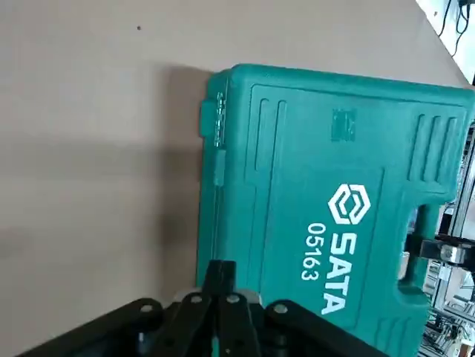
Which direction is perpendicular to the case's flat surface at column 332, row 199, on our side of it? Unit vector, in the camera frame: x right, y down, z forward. x=0.26, y=0.19, z=-0.95
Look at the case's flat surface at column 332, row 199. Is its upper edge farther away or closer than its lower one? Closer.
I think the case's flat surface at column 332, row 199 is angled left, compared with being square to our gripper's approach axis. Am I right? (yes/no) No.
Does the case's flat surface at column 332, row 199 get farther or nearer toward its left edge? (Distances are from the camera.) Nearer.
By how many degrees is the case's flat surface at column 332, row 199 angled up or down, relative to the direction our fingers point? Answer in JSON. {"direction": "down", "degrees": 5}
